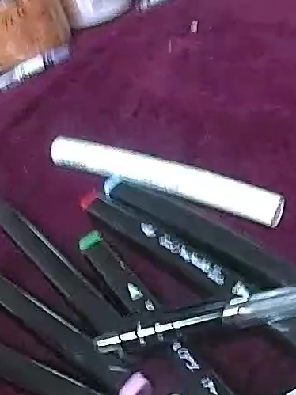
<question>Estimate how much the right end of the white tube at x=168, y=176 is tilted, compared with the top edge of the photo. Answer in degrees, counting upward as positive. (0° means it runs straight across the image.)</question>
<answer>-16</answer>
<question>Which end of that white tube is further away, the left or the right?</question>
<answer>the left end</answer>
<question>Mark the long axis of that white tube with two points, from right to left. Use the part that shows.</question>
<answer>x=283, y=213 and x=50, y=147</answer>
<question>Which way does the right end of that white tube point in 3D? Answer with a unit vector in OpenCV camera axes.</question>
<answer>(0.80, 0.26, -0.54)</answer>
